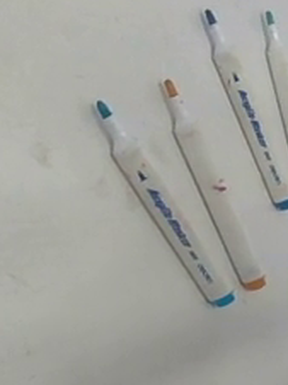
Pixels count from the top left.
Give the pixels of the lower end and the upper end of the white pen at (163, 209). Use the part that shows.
(224, 306) and (95, 102)

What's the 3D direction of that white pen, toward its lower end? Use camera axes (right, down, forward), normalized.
x=0.50, y=0.79, z=0.36

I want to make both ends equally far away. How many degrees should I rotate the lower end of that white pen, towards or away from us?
Turn it 24° towards us.

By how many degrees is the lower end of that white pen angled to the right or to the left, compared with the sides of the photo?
32° to the right.

